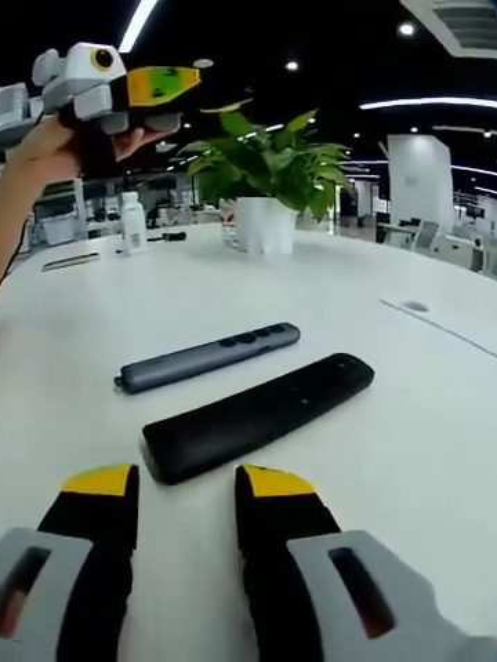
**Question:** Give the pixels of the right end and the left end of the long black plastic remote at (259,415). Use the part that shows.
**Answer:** (367,359) and (146,459)

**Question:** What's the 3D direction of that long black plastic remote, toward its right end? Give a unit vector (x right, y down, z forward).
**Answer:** x=0.82, y=-0.25, z=0.52

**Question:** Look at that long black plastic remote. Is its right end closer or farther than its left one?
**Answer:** Farther

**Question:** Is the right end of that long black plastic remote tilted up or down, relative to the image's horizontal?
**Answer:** Up

